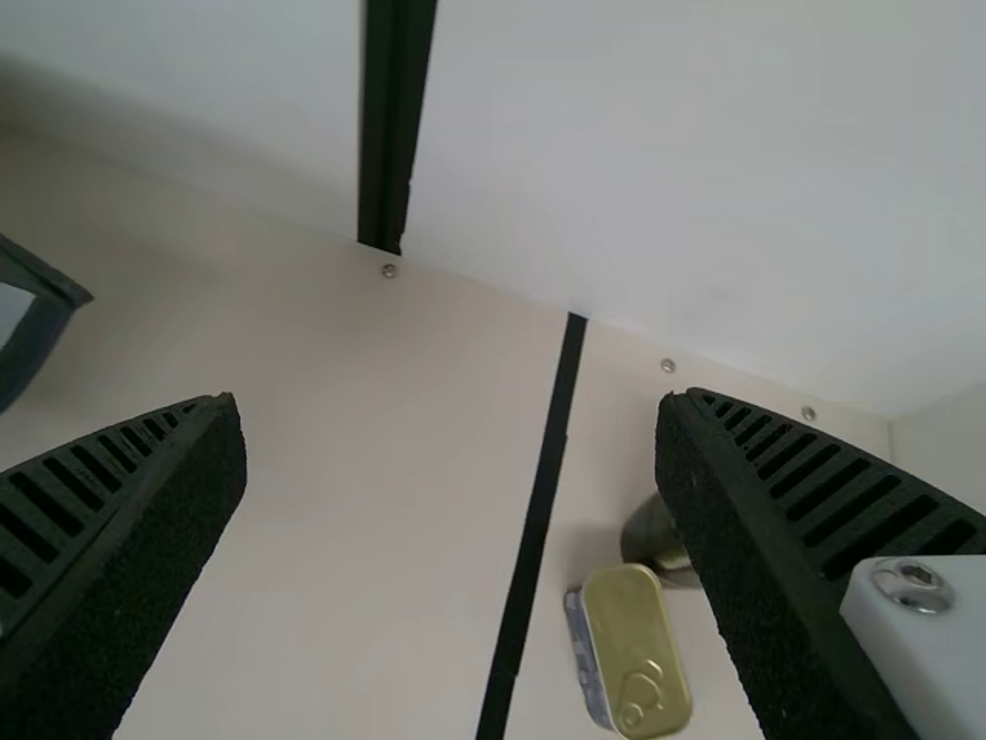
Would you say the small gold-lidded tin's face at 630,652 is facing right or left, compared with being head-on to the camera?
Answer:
Right.
